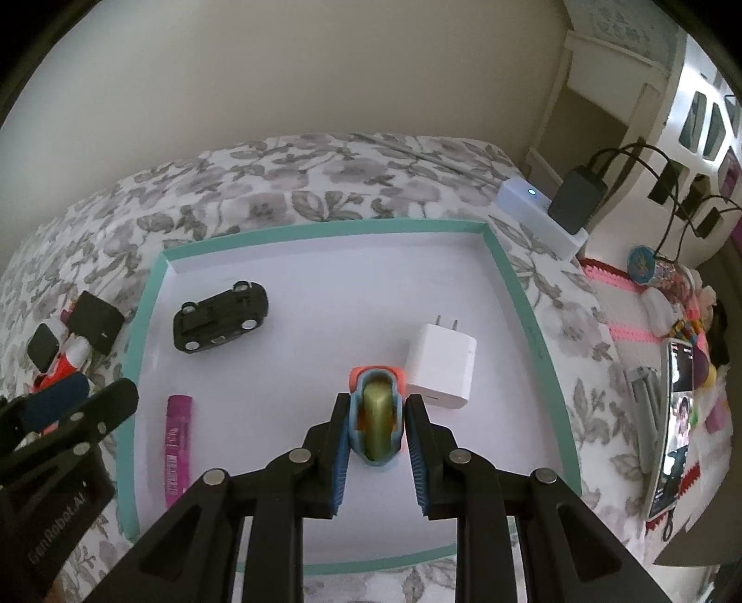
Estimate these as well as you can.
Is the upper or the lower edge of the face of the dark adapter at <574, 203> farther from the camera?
Lower
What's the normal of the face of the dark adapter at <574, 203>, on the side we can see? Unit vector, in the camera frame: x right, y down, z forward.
[-0.74, 0.55, -0.38]
